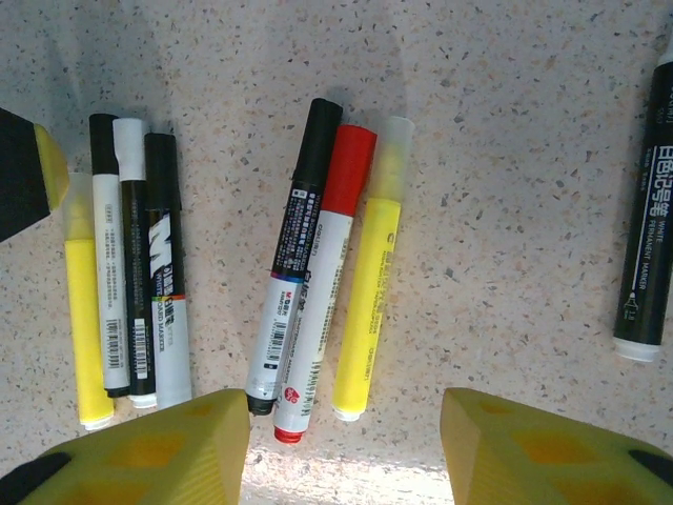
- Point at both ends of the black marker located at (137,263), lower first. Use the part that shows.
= (145,407) and (130,118)
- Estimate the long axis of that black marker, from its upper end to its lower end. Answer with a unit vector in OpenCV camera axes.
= [0.06, 1.00, -0.02]
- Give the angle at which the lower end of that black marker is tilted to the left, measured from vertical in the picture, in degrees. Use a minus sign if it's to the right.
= -3
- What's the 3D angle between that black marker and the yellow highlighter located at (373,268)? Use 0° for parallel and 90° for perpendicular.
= 13°.
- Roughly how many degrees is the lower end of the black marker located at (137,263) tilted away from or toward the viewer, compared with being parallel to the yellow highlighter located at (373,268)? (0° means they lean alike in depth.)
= 7° toward.
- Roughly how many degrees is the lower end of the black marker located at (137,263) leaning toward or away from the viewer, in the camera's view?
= 1° toward.
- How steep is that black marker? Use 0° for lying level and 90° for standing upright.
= 0°.
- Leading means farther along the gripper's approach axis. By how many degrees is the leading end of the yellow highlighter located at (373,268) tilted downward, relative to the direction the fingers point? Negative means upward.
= -65
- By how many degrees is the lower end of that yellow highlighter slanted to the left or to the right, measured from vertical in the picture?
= 10° left.
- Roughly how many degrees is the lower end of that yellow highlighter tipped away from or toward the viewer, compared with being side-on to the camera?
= 2° away.
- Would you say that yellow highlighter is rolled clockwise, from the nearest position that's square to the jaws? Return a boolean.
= True
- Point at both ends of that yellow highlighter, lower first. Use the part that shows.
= (347,421) and (398,116)
